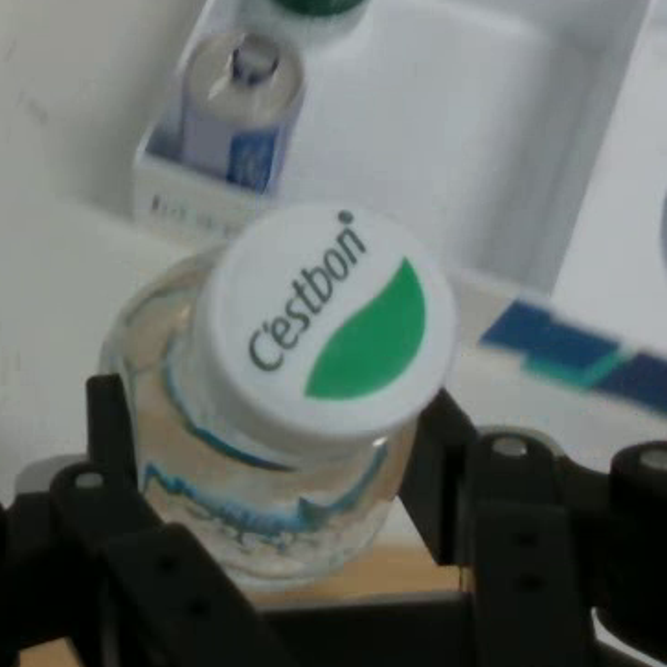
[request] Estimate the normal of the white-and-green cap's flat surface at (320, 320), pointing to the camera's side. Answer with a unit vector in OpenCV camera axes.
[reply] (0.18, -0.39, -0.90)
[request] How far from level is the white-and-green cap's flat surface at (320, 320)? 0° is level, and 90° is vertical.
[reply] 5°.
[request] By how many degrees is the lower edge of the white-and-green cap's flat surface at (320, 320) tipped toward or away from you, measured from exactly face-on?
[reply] Toward me by 24°.
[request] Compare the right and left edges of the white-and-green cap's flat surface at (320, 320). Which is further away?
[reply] The right edge.
